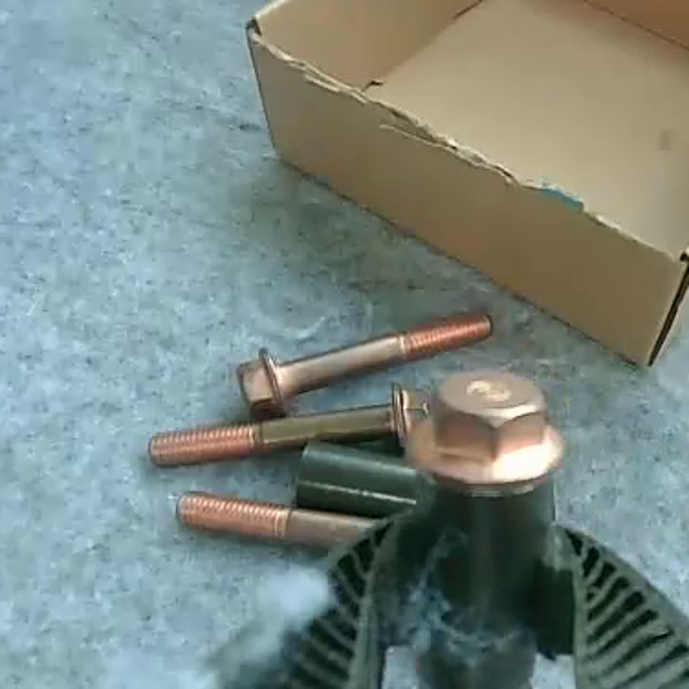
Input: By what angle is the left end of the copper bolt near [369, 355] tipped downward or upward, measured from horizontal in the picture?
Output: 16 deg downward
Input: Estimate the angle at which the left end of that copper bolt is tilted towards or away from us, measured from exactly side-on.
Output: 15 deg towards us
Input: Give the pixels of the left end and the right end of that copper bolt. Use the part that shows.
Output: [241, 392] and [490, 321]
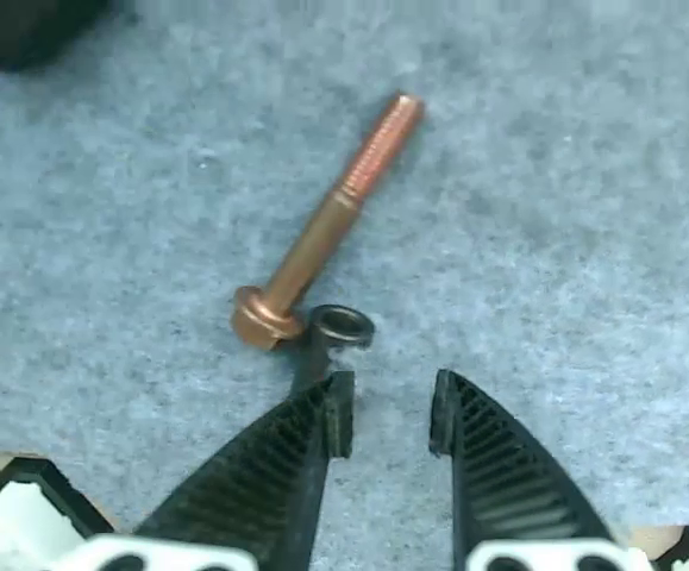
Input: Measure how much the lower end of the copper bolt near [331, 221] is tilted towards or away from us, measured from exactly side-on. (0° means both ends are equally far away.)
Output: 12 deg away from us
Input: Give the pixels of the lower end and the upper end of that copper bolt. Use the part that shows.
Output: [249, 343] and [415, 96]
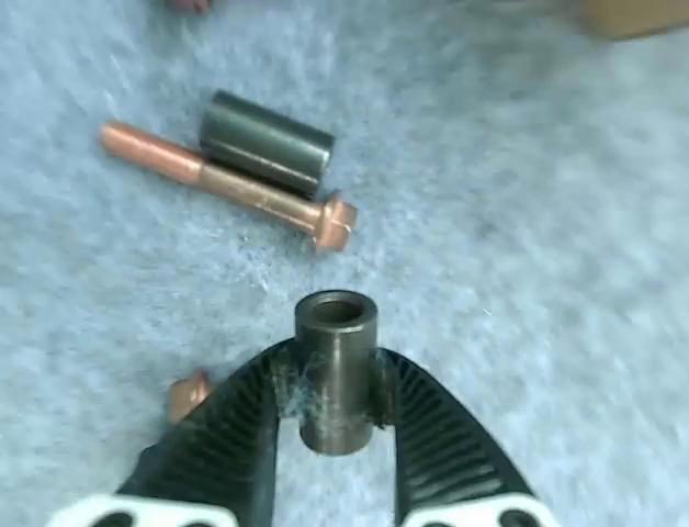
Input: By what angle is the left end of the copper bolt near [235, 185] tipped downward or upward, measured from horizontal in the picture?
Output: 22 deg upward
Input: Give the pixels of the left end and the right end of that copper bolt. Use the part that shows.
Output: [101, 131] and [351, 232]
